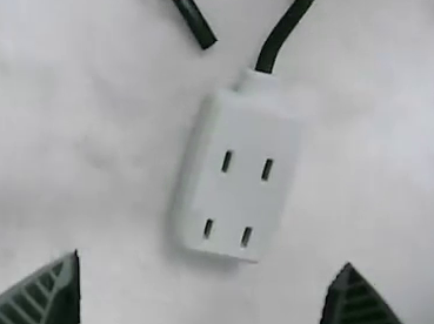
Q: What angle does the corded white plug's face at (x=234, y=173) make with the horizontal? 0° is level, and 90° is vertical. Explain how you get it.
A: Normal (right, down, forward): (0.19, 0.38, -0.90)
Up: (0.16, 0.39, -0.91)
Result: 2 degrees
